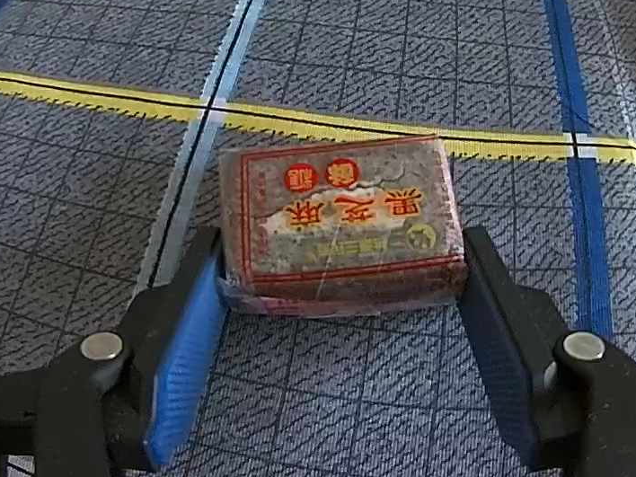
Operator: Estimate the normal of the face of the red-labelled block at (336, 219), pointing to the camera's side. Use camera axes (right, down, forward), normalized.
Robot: x=-0.07, y=-0.35, z=-0.93
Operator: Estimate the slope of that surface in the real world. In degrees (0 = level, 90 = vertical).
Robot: 5°
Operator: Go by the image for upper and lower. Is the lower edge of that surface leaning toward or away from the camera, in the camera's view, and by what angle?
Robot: 22° toward
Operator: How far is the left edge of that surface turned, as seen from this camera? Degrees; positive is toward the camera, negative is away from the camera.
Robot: -2
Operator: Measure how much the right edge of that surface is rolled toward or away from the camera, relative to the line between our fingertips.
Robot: 2° toward
